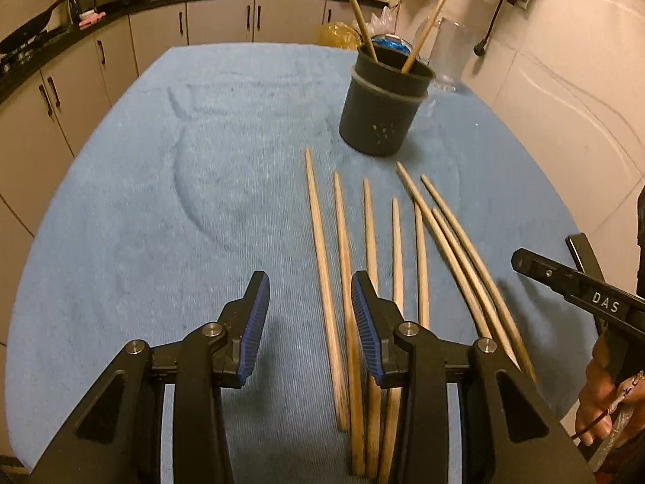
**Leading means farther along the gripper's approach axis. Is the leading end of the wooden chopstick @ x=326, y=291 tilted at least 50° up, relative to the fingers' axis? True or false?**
False

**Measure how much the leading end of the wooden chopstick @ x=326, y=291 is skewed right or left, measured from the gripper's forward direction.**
Left by 7°

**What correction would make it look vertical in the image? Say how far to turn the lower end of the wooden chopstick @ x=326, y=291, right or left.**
Turn it left by 8°

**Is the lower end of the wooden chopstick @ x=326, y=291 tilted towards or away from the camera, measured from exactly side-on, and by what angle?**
Towards the camera by 29°

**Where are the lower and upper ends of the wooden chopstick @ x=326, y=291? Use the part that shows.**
x=344, y=431 and x=306, y=148

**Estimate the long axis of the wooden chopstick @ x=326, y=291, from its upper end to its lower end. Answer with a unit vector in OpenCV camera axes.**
[0.12, 0.84, -0.53]

